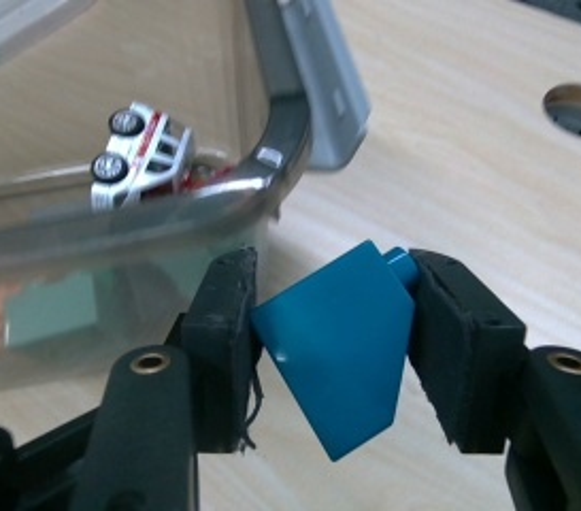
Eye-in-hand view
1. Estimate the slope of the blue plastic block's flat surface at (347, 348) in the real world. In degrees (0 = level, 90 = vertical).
23 deg
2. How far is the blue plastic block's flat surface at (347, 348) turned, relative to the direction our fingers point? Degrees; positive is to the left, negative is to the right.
-2
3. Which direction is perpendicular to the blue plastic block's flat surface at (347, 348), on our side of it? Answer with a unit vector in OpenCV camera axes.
[0.03, -0.12, -0.99]
